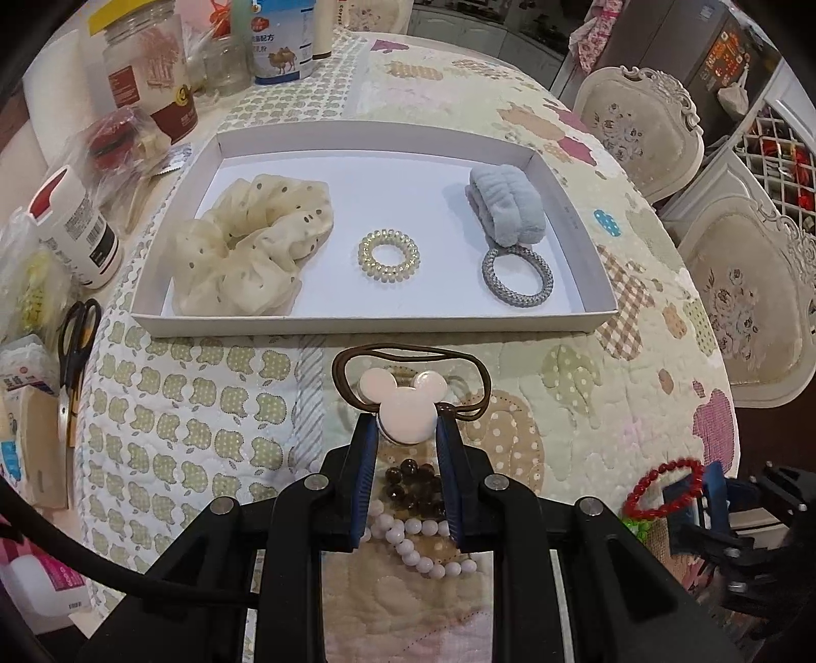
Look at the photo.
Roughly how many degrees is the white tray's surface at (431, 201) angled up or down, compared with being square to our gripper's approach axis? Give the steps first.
Normal (right, down, forward): x=0.16, y=-0.42, z=-0.89
Fingers: x=-0.01, y=-0.23, z=0.97
Result: 38 degrees up
